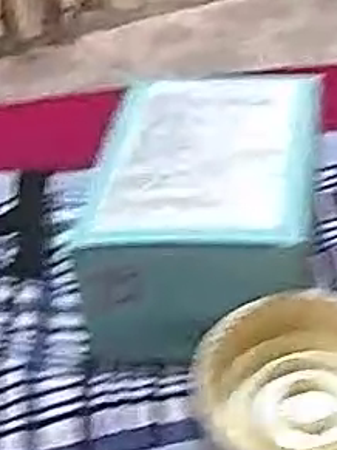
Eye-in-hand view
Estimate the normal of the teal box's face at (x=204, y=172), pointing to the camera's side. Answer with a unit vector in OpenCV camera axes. [-0.12, -0.81, -0.58]
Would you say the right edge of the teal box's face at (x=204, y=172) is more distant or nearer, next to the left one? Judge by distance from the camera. Nearer.
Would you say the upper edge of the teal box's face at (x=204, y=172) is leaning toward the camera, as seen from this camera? No.
